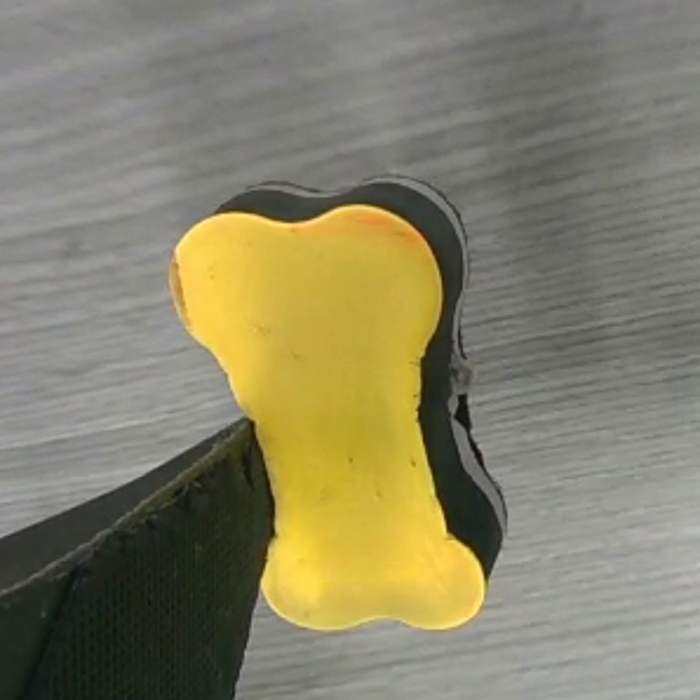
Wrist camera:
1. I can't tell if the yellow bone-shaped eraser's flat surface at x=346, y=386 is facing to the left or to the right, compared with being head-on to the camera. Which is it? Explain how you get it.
Normal (right, down, forward): x=-0.30, y=0.43, z=-0.85
Result: Left.
